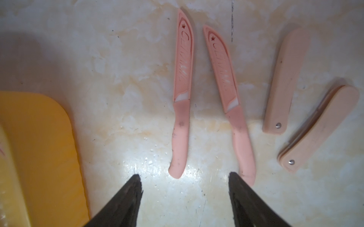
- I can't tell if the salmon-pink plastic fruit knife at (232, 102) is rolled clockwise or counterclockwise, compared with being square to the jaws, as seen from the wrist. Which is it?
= Counterclockwise.
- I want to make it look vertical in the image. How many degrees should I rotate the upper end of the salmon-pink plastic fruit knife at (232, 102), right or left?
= Turn it right by 14 deg.
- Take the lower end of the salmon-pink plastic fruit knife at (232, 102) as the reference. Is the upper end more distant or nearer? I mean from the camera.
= Nearer.
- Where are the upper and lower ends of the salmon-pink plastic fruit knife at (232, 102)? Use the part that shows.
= (212, 21) and (252, 185)
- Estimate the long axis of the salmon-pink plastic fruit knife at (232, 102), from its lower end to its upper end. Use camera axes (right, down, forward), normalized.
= x=-0.29, y=-0.95, z=-0.11
